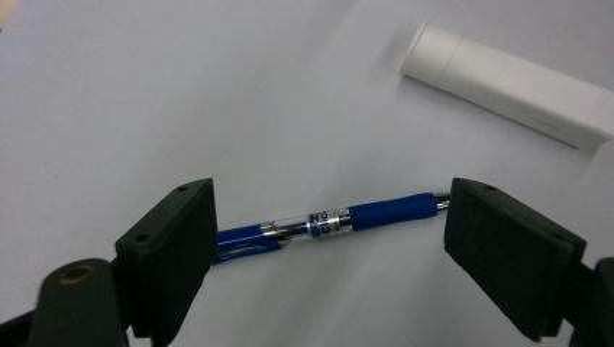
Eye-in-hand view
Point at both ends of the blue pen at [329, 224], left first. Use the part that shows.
[212, 246] and [449, 200]
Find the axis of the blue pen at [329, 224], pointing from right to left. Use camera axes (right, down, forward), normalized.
[-0.97, 0.21, 0.14]
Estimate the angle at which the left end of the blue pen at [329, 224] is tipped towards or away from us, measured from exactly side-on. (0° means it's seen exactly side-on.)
7 deg away from us
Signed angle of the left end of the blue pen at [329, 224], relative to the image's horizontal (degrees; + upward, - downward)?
-11
